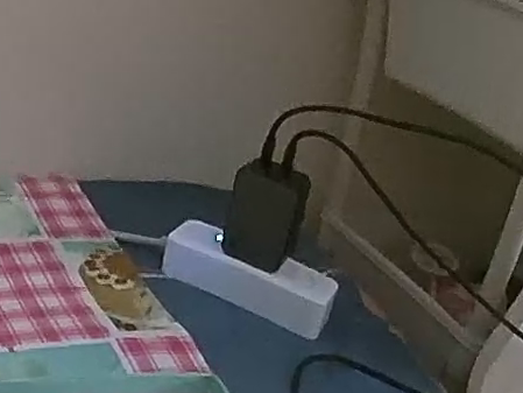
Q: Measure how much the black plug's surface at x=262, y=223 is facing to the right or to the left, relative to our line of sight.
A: 16° left
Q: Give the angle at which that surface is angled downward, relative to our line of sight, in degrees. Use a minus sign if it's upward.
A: 17
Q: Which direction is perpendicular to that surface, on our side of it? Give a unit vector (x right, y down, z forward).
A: (-0.26, 0.26, -0.93)
